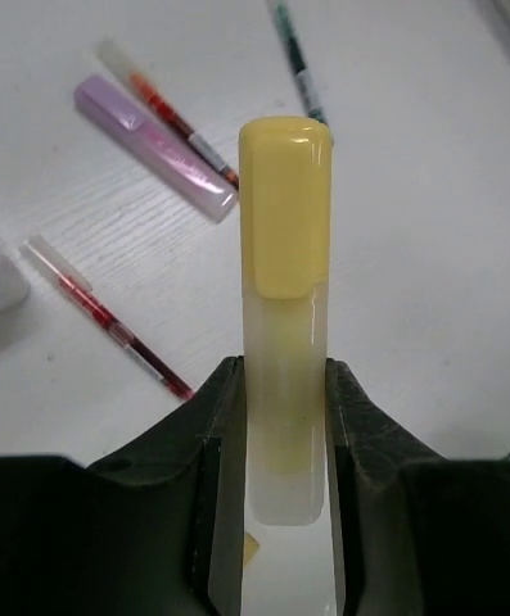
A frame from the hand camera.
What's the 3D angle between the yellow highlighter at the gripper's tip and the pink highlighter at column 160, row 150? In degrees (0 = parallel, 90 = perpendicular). 50 deg
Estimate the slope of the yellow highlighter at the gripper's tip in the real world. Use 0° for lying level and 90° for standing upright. 29 deg
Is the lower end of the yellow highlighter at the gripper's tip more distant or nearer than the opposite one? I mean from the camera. more distant
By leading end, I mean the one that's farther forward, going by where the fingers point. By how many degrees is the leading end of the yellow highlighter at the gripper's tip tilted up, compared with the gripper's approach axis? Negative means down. 60
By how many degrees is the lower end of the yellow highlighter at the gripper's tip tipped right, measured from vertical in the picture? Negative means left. 0
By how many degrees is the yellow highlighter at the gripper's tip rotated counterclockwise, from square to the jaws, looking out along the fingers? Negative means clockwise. -2
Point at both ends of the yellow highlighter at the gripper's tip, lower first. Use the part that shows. column 285, row 525 and column 284, row 118
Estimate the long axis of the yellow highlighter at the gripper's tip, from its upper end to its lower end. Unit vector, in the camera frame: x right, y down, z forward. [0.02, 0.94, 0.35]
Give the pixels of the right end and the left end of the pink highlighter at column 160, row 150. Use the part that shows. column 231, row 209 and column 79, row 83
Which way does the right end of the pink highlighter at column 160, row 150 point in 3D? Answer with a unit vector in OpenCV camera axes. [0.78, 0.61, 0.13]
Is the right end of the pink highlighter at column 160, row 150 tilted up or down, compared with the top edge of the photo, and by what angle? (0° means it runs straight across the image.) 40 deg down
